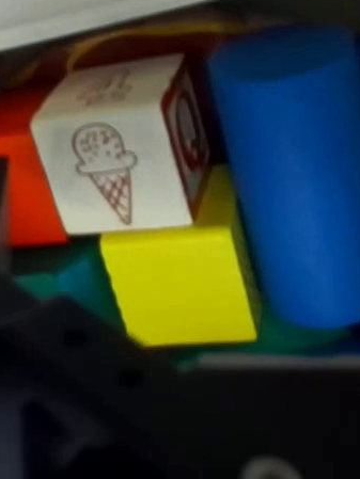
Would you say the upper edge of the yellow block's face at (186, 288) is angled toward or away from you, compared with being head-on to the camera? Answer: toward
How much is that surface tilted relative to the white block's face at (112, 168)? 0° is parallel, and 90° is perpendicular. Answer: 1 degree
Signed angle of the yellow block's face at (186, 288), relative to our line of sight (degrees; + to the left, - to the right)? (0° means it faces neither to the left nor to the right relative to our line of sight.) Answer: 7
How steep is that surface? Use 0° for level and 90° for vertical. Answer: 11 degrees
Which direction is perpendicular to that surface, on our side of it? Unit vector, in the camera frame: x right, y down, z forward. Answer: [-0.12, 0.47, -0.88]
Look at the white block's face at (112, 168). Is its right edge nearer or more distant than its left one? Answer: nearer
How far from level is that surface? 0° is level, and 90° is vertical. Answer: 10 degrees
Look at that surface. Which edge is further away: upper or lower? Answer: the lower edge
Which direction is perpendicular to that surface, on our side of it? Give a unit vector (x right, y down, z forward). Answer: [-0.11, 0.46, -0.88]
